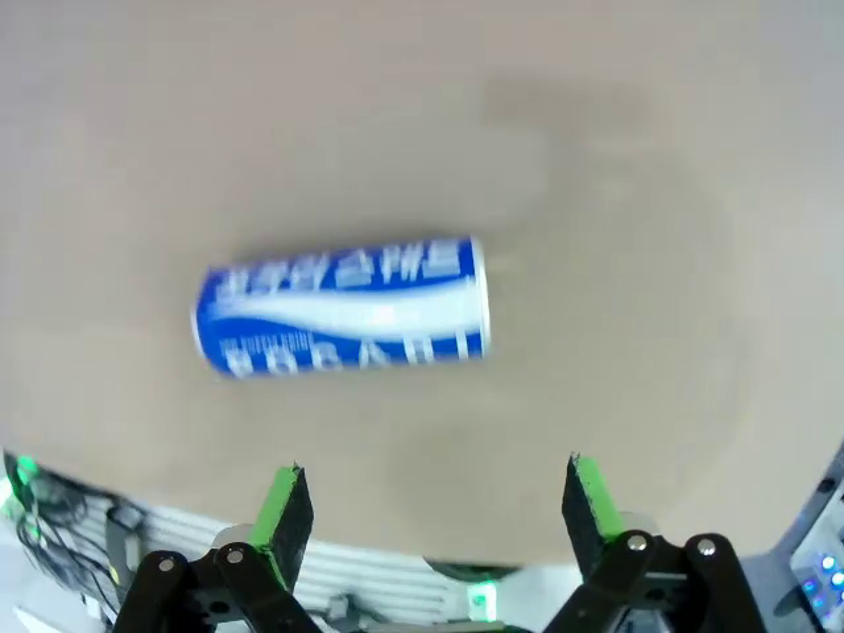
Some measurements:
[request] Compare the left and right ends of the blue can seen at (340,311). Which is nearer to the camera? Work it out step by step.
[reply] Ends: left (193,323); right (487,301)
Axis, right to left (right, down, forward): (-0.99, 0.07, 0.08)
Result: Right
